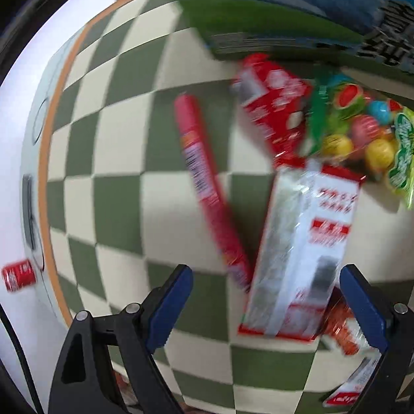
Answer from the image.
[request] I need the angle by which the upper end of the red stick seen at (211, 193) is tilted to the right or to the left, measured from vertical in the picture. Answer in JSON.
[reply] {"direction": "left", "degrees": 18}
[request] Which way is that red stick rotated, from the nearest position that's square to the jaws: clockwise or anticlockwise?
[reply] Anticlockwise.
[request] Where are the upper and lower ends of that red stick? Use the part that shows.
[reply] (183, 93) and (247, 291)
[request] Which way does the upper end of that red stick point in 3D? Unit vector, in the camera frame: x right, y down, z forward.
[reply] (-0.33, -0.94, 0.03)
